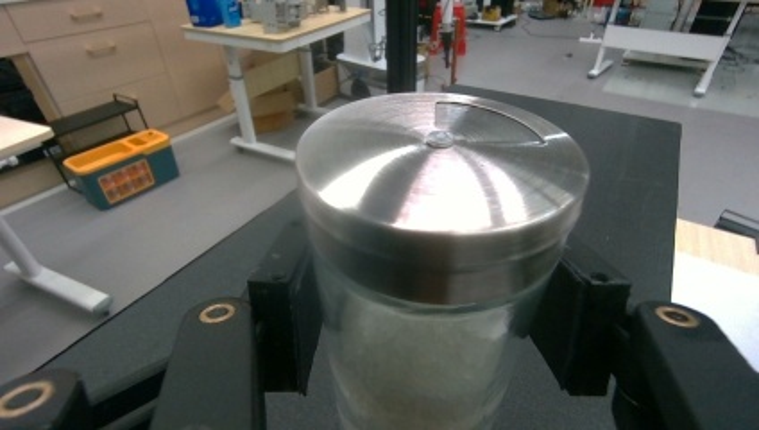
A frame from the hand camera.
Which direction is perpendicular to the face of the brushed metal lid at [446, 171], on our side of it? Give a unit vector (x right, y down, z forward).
[0.01, -0.75, -0.66]
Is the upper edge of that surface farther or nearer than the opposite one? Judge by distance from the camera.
Farther
